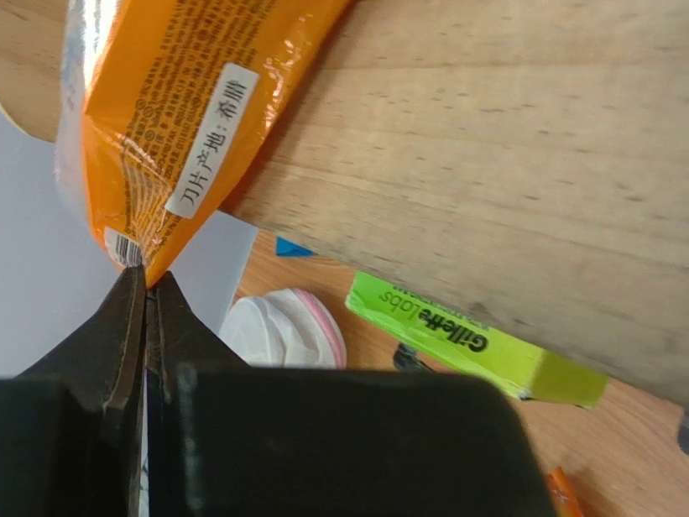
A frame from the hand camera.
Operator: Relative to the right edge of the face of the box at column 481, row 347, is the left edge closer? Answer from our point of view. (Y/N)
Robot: N
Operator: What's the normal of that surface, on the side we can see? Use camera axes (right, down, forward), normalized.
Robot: x=-0.68, y=-0.19, z=-0.71
